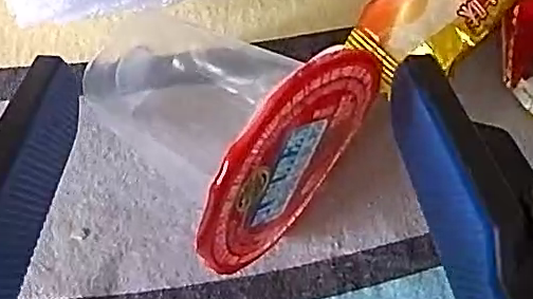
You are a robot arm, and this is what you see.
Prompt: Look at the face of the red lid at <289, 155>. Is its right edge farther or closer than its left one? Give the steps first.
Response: Normal (right, down, forward): [0.71, 0.55, -0.44]
Result: Farther.

